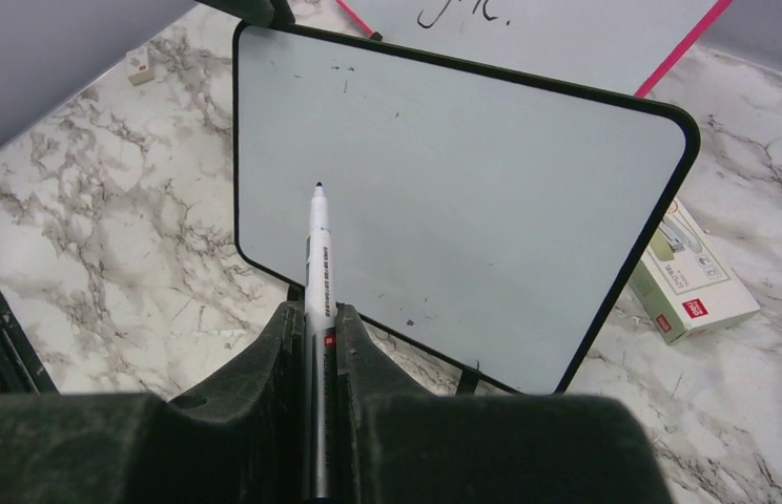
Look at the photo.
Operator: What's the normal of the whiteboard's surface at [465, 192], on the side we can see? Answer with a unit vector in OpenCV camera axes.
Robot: x=-0.45, y=0.41, z=-0.79
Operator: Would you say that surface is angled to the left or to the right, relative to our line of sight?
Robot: To the left.
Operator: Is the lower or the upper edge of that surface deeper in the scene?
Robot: The lower edge.
